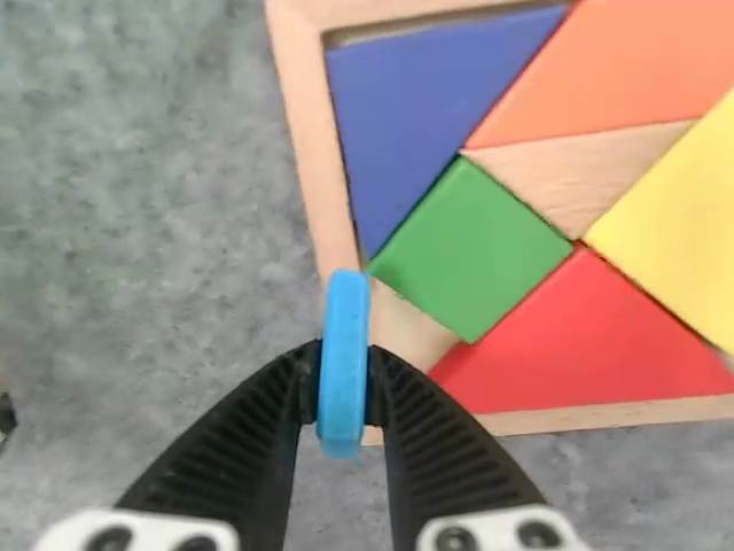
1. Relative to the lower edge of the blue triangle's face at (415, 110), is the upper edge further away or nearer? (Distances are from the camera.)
nearer
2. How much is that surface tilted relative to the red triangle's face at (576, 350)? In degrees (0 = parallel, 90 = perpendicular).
2 deg
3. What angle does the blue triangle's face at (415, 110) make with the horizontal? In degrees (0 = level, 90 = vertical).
1 deg
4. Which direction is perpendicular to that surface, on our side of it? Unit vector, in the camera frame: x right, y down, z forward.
x=0.02, y=0.47, z=-0.88
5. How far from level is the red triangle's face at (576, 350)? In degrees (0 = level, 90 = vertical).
1 deg
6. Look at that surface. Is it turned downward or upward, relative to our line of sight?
downward
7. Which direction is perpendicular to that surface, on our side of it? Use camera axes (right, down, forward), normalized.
x=-0.01, y=0.45, z=-0.89
